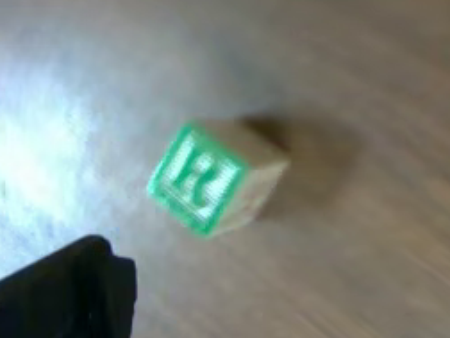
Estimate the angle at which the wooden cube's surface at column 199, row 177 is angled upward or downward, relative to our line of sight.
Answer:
4° down
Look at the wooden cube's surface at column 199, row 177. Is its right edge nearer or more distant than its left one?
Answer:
nearer
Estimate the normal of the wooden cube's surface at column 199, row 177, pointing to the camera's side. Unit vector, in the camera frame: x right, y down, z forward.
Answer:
(-0.49, 0.05, -0.87)
